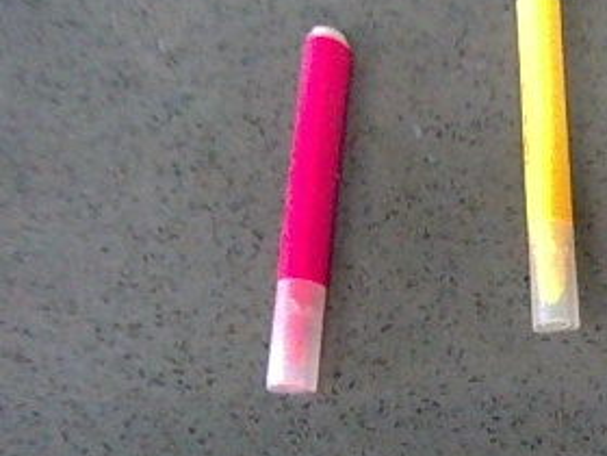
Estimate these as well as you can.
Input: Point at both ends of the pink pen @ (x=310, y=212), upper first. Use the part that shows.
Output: (x=331, y=28) and (x=290, y=392)
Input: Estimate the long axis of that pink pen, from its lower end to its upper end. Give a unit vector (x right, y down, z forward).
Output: [0.11, -0.93, 0.36]
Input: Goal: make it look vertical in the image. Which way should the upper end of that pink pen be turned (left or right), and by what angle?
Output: turn it left by 6°
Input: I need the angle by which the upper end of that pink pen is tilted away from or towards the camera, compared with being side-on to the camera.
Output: away by 23°
